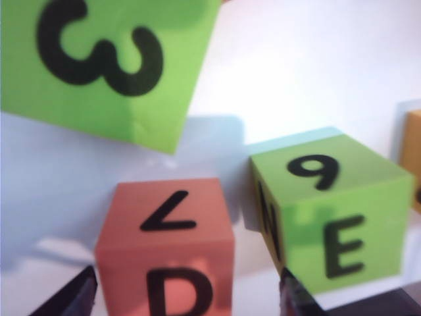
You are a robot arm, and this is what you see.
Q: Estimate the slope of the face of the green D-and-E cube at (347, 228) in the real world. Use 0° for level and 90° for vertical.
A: 2°
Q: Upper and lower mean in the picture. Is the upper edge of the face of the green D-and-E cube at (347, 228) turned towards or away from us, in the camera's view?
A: Towards
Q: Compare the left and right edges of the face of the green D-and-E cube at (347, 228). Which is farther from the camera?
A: Right
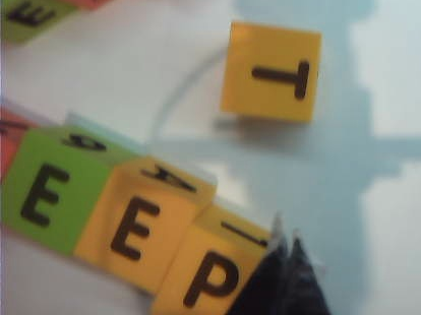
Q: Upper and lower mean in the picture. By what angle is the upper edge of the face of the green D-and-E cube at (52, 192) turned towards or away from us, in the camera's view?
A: 10° towards
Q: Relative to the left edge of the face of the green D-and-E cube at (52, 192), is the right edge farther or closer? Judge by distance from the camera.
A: Closer
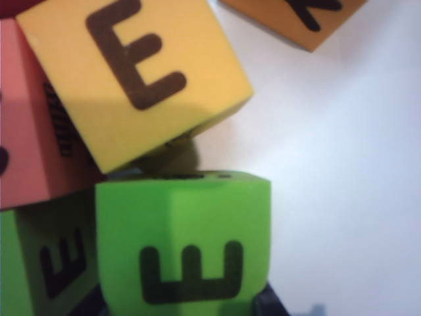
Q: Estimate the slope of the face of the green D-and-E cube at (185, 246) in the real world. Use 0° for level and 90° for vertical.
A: 3°
